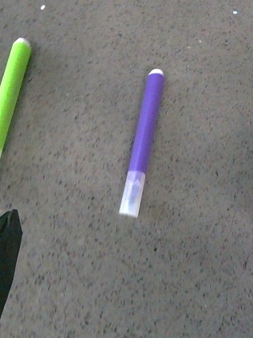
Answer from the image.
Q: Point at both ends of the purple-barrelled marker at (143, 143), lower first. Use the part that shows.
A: (128, 215) and (157, 69)
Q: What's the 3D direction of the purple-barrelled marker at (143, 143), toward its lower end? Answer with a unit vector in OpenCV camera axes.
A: (-0.20, 0.95, -0.25)
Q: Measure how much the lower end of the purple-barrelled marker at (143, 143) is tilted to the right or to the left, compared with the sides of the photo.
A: 11 deg left
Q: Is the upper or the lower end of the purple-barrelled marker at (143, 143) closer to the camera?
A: Lower
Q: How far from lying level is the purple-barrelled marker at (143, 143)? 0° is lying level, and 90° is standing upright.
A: 1 deg
